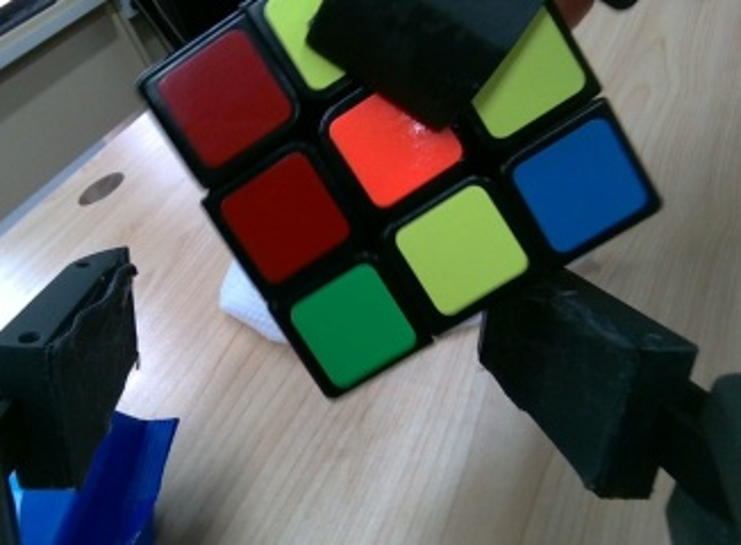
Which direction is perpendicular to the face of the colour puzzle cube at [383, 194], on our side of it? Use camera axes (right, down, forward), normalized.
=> [0.17, 0.21, -0.96]
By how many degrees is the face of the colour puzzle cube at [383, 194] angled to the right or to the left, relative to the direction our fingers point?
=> left by 3°
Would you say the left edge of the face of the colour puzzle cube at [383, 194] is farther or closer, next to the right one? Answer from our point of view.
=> closer
